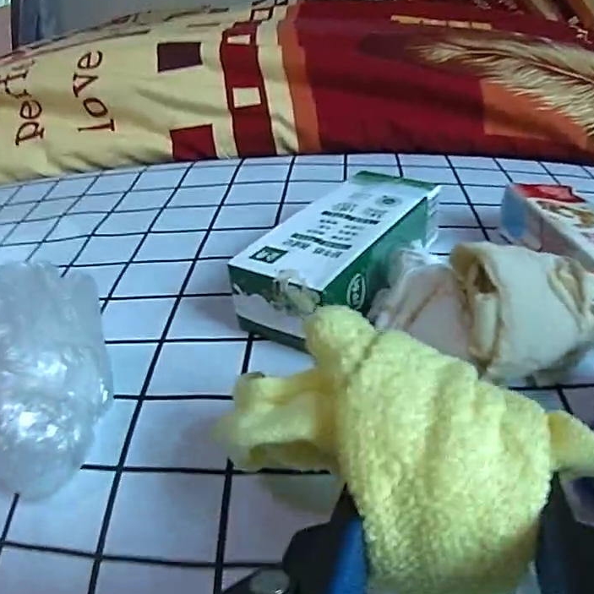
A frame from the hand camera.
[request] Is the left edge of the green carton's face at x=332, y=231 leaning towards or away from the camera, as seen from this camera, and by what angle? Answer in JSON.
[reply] {"direction": "away", "degrees": 7}
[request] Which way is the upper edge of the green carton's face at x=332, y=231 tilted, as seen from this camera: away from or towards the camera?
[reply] away
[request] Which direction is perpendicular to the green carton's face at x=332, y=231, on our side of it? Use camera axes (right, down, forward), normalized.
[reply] x=-0.11, y=-0.82, z=-0.56
